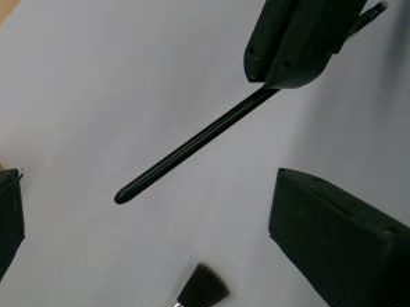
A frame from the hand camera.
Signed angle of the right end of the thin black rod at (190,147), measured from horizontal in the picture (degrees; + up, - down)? 36
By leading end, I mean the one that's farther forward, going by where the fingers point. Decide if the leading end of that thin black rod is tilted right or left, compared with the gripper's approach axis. right
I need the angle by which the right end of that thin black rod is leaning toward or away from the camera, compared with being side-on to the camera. away from the camera by 21°
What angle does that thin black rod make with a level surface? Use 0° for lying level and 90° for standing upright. 2°
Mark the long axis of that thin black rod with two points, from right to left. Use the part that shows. (275,85) and (116,201)
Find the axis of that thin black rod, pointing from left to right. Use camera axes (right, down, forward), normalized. x=0.75, y=-0.57, z=0.35
